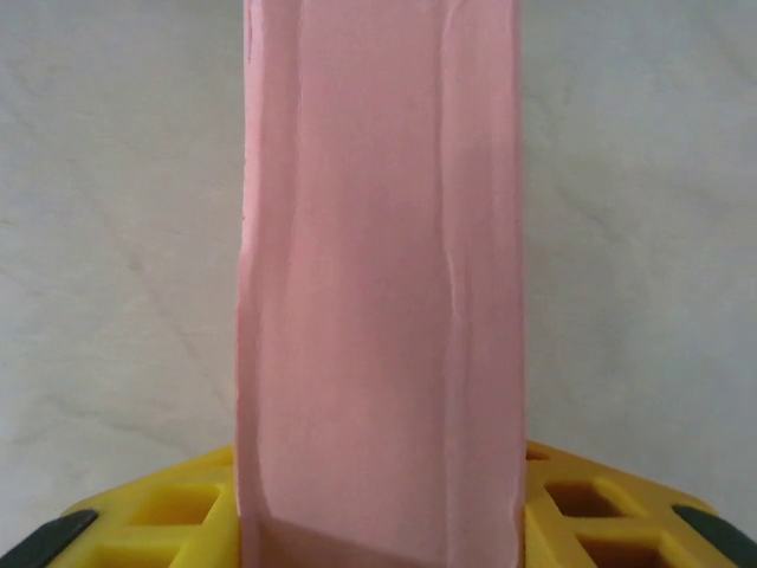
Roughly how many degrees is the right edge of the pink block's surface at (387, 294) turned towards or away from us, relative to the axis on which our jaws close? 3 degrees away from us
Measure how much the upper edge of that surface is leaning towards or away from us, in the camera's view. 2 degrees away from us
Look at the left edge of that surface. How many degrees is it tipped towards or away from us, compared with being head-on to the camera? 4 degrees towards us
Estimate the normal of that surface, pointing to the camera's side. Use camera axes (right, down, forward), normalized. (0.06, -0.05, -1.00)
